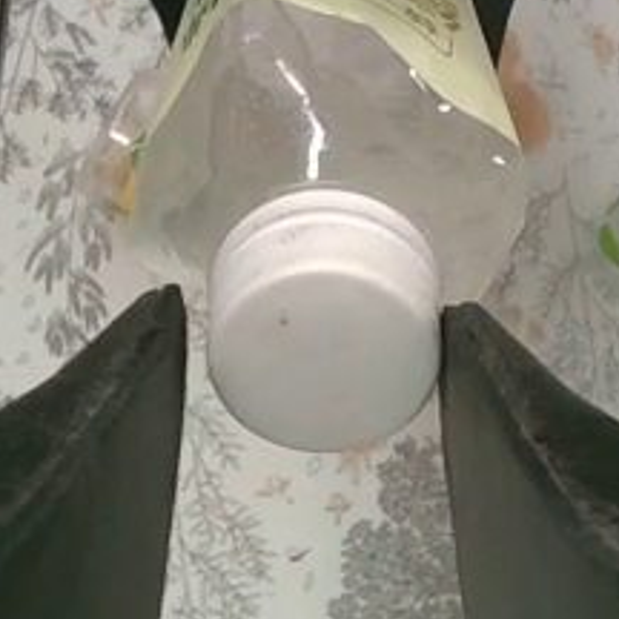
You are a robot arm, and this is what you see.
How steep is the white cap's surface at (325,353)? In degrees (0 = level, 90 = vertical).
48 degrees.
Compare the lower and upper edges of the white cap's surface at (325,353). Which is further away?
Lower.
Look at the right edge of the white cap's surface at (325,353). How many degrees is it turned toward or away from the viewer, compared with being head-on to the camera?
Away by 2 degrees.
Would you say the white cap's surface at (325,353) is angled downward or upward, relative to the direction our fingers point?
Up.
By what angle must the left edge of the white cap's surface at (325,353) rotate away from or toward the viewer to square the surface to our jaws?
Turn it away from the viewer by 2 degrees.
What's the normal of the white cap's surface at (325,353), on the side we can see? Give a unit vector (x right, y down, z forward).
x=0.02, y=0.50, z=-0.86
